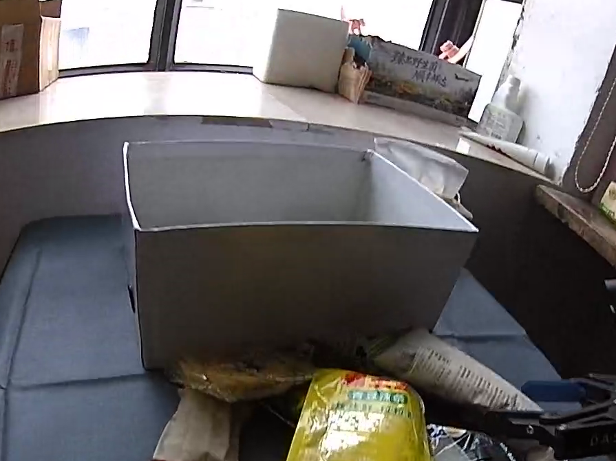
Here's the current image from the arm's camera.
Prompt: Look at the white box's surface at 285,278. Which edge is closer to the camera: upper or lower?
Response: Upper.

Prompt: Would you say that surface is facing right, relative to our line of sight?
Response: Yes.

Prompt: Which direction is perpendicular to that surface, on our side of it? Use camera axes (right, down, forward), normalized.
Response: (0.39, 0.47, -0.79)

